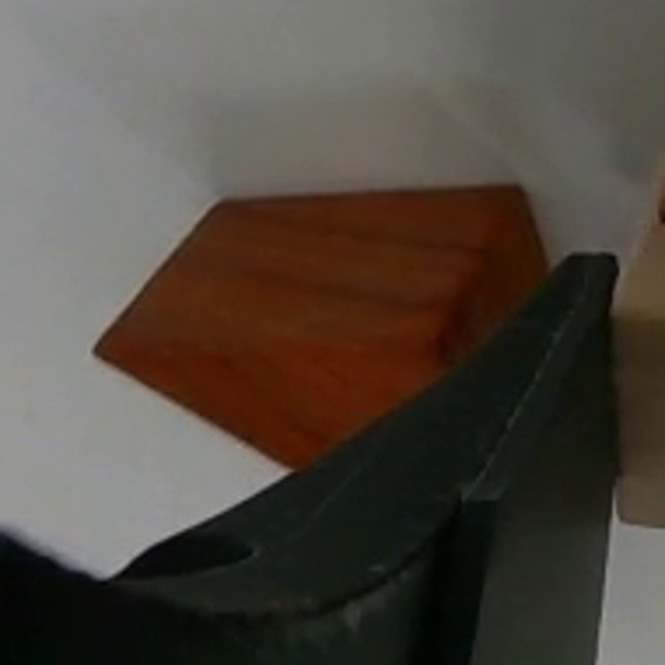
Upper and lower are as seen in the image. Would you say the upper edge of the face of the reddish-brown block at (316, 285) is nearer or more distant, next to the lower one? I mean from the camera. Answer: more distant
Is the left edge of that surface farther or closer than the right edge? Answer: farther
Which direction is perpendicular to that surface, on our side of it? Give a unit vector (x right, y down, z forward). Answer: x=-0.34, y=-0.75, z=-0.57
